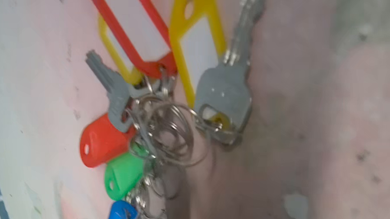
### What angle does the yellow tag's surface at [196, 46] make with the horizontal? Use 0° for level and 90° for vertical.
10°

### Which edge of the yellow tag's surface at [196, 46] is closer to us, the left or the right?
right

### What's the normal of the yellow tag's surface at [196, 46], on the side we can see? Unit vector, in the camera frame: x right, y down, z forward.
(-0.57, -0.02, -0.82)

